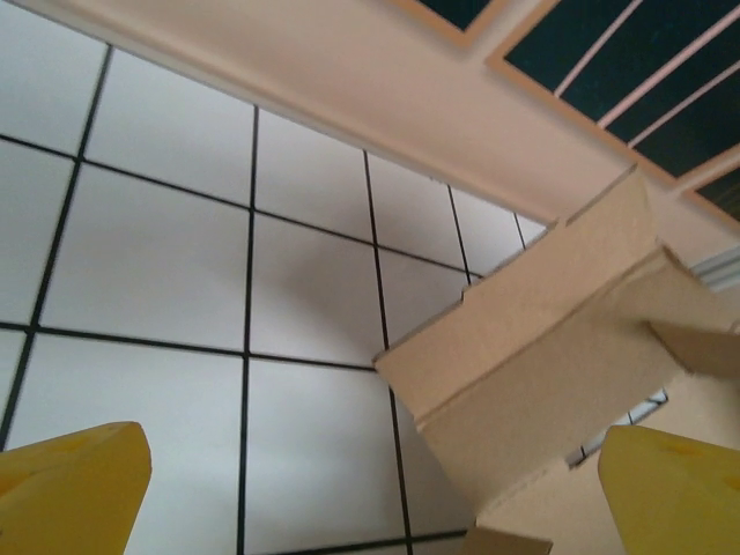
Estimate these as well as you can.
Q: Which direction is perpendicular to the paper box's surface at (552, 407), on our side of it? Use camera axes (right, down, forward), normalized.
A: (0.00, -0.03, -1.00)
